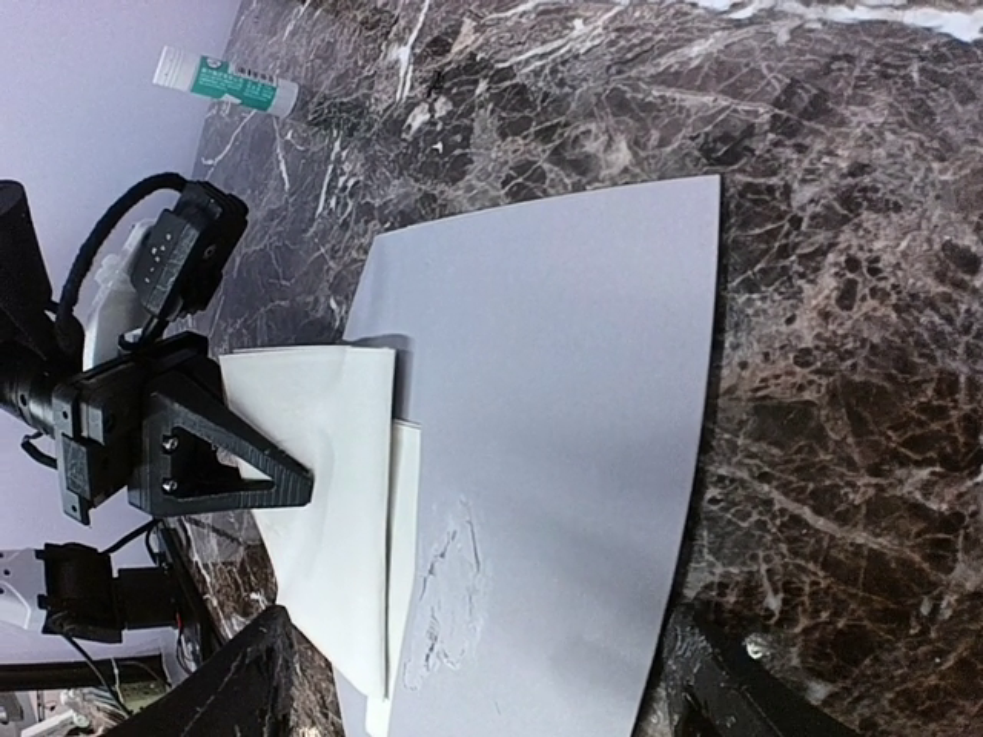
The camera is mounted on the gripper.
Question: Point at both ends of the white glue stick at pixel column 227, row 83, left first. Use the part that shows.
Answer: column 157, row 65 and column 295, row 103

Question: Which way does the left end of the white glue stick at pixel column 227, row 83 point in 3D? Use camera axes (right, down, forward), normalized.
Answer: [-0.72, -0.07, -0.69]

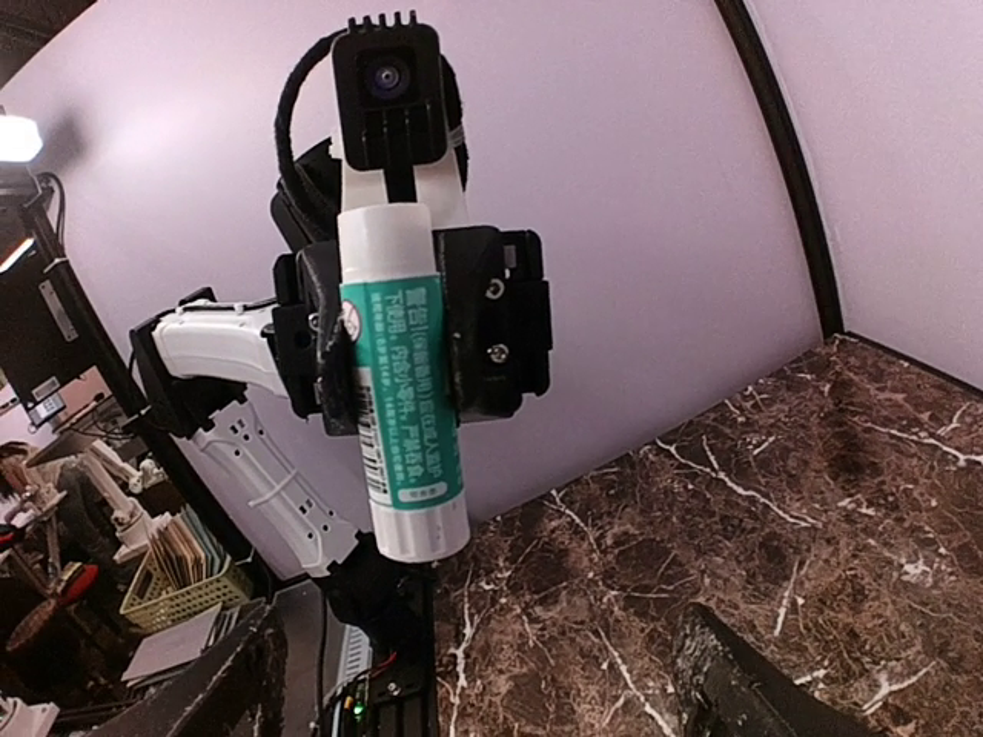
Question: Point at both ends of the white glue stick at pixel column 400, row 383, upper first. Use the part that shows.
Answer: column 379, row 205 and column 428, row 561

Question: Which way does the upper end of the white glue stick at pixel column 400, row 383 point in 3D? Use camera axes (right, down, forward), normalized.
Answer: [-0.11, -0.98, -0.14]

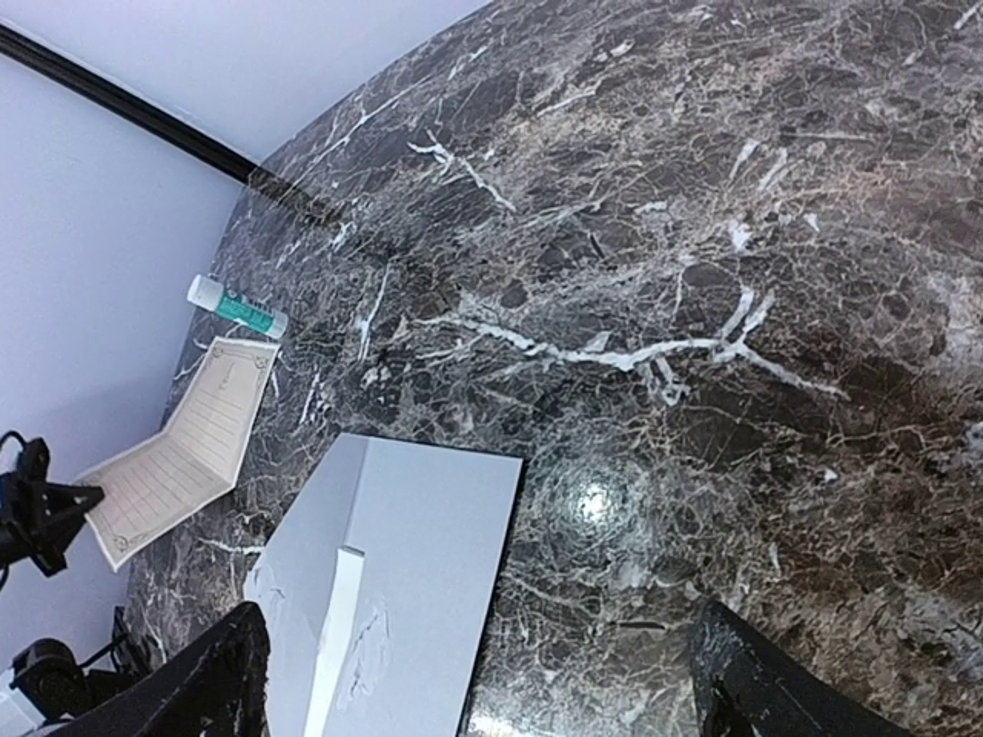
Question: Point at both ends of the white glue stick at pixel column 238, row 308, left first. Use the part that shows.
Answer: column 191, row 285 and column 285, row 330

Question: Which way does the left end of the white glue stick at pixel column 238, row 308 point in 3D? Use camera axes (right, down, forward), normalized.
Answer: [-0.62, -0.35, -0.70]

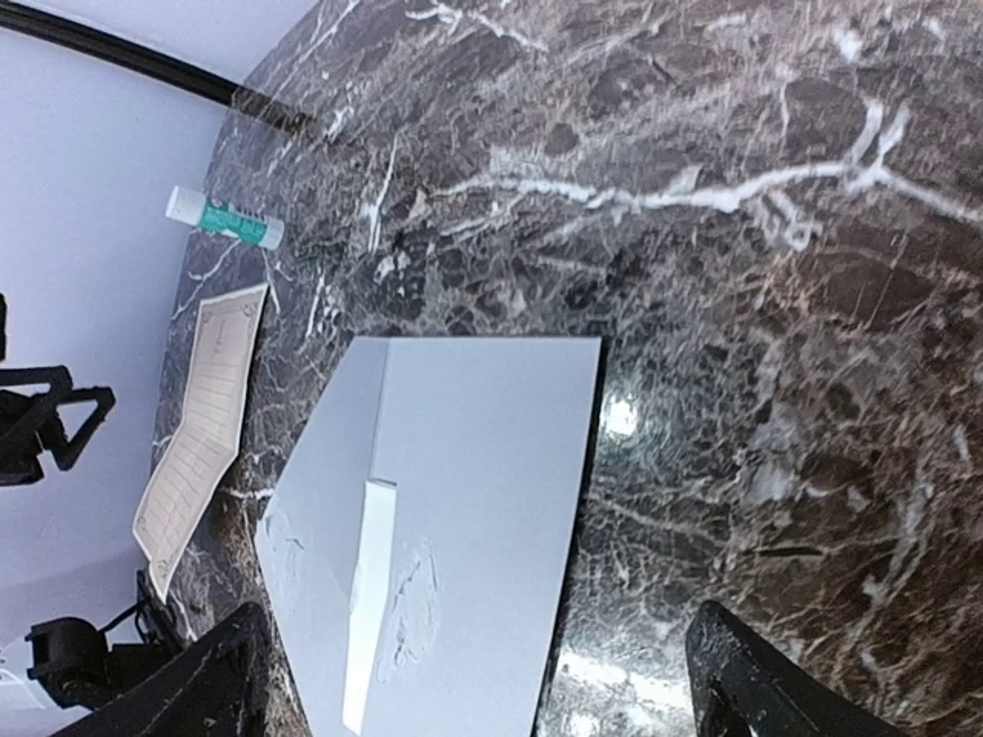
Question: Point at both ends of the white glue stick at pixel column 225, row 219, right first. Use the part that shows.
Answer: column 282, row 239 and column 168, row 200

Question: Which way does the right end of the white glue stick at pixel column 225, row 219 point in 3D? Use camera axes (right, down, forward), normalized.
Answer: [0.66, 0.19, 0.72]

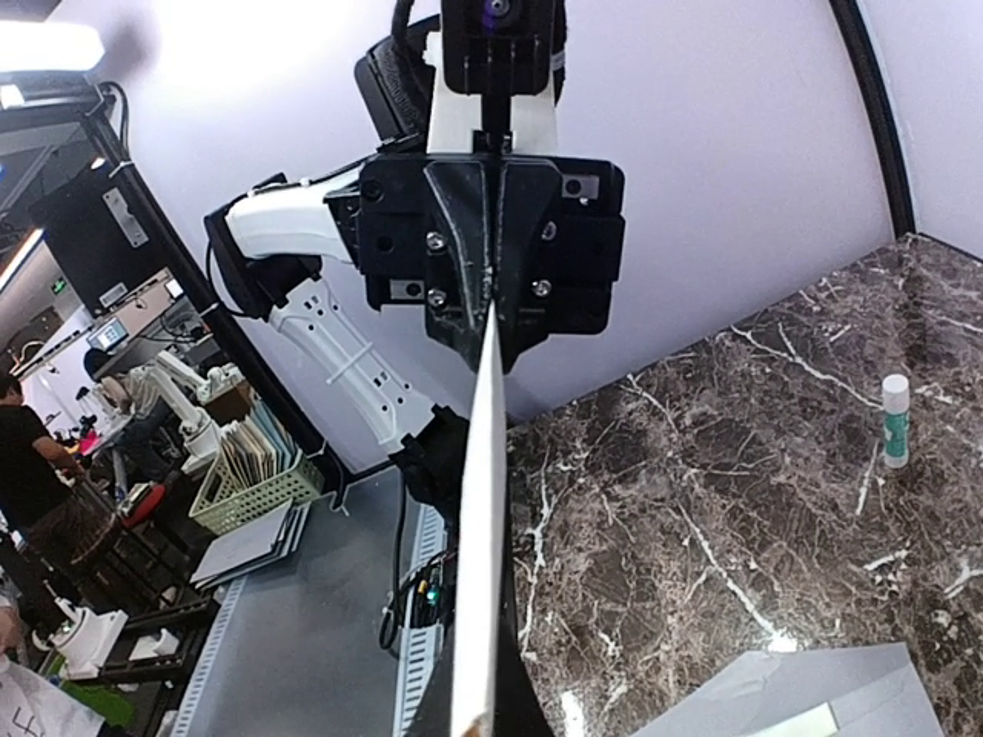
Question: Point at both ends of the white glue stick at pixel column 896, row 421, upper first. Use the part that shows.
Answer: column 894, row 375 and column 896, row 467

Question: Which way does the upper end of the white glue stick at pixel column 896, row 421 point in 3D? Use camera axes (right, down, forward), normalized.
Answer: [-0.45, -0.81, -0.38]

